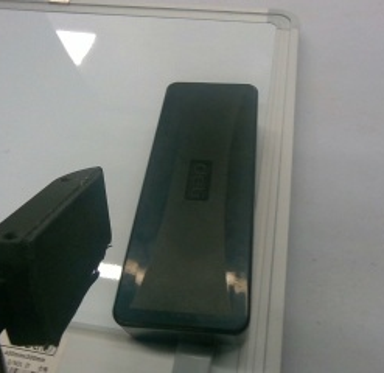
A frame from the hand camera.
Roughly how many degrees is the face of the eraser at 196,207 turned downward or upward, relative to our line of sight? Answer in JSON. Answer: {"direction": "up", "degrees": 28}
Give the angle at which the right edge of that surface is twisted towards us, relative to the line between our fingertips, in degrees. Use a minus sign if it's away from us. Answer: 2
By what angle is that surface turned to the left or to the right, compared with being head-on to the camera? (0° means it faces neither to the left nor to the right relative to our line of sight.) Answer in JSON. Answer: {"direction": "left", "degrees": 7}
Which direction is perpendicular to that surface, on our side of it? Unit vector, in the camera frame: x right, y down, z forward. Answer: x=-0.12, y=-0.52, z=-0.84
